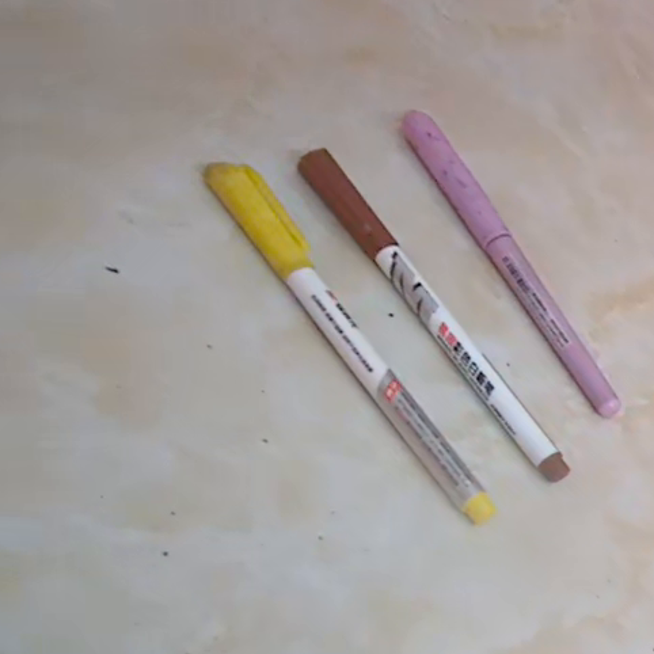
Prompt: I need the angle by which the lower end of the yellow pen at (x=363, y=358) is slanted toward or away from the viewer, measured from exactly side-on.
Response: 23 deg toward the viewer

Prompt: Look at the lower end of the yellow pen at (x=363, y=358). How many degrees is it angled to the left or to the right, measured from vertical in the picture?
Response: 37 deg to the right

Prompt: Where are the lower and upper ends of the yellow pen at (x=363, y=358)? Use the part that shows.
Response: (x=485, y=520) and (x=216, y=163)

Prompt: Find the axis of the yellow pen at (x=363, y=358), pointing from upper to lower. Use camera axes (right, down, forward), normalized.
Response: x=0.49, y=0.77, z=-0.41

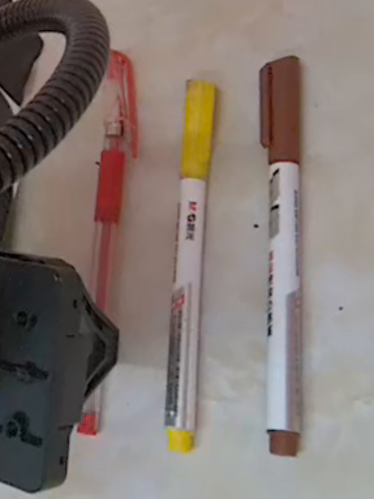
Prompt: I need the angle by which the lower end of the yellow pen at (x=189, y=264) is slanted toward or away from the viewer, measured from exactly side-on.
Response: 12 deg toward the viewer

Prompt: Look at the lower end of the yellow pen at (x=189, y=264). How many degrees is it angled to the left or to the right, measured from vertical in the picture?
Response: 4 deg to the left

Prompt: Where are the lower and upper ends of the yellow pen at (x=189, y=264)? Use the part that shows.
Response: (x=176, y=452) and (x=201, y=80)

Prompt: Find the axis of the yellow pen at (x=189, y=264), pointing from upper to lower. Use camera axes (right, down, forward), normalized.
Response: x=-0.08, y=0.97, z=-0.21

